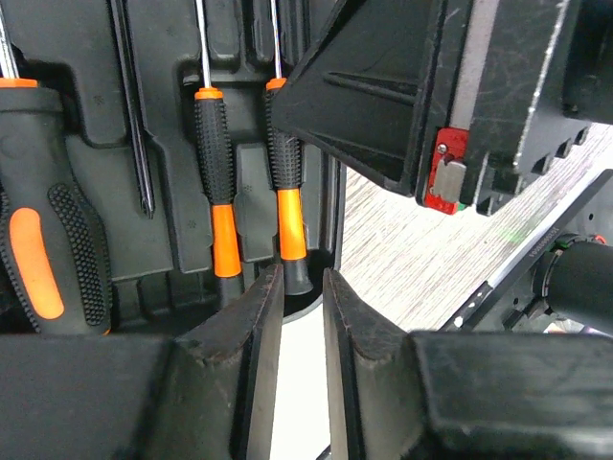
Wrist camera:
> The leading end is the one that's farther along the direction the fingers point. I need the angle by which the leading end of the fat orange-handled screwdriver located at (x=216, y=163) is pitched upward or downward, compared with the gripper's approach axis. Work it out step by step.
Ends: upper (x=198, y=0); lower (x=232, y=304)
Axis, lower to upper (right, down, forward): [-0.06, -0.97, -0.23]
Fingers: [0.00, -0.77, 0.64]
Result: up by 53°
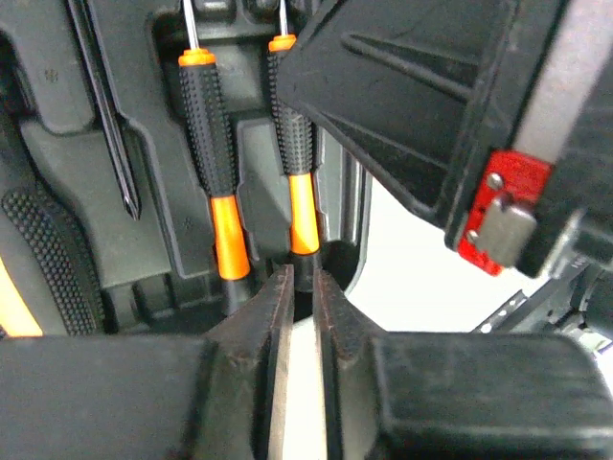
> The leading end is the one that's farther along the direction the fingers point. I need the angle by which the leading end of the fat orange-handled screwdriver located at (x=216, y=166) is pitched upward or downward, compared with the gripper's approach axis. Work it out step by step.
Ends: upper (x=185, y=0); lower (x=243, y=309)
Axis, lower to upper (right, down, forward): [-0.09, -0.91, -0.41]
Fingers: [0.00, -0.77, 0.64]
Result: up by 64°
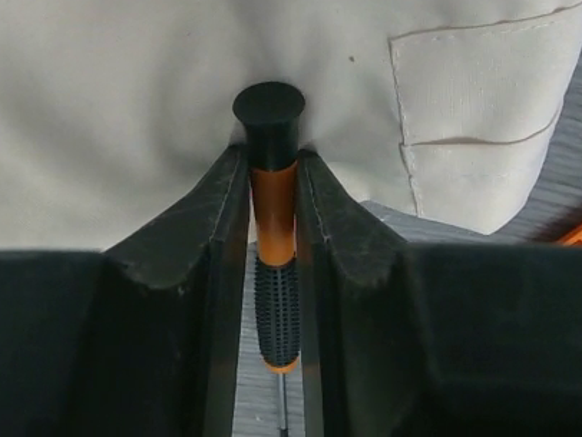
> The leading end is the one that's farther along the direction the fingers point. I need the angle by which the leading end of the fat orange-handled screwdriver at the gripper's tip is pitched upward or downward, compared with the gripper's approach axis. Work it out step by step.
Ends: upper (x=266, y=82); lower (x=284, y=436)
Axis, lower to upper (right, down, forward): [-0.02, -0.73, -0.69]
Fingers: [-0.01, -0.89, 0.46]
Result: up by 71°
